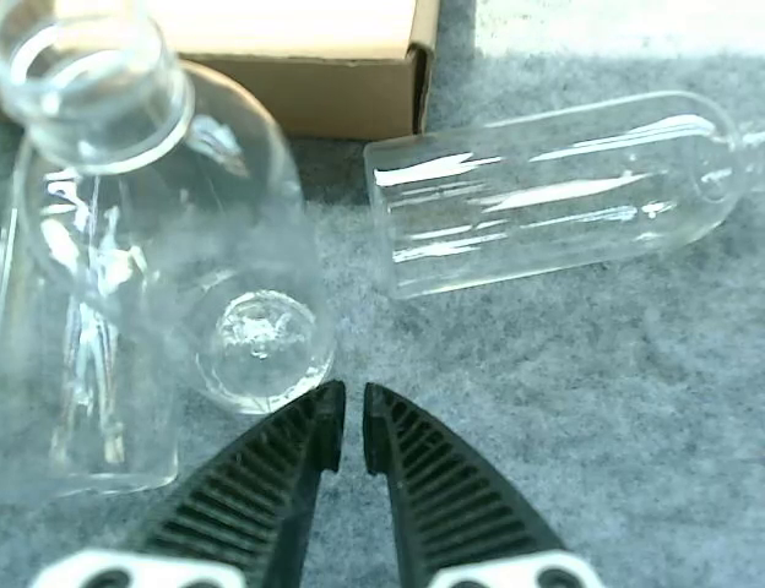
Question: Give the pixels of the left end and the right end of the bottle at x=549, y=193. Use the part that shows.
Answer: x=374, y=233 and x=764, y=144

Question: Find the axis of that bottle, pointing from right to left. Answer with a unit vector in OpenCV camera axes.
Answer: x=-0.97, y=0.22, z=-0.01

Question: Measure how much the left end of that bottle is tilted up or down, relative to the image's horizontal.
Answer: 13 degrees down

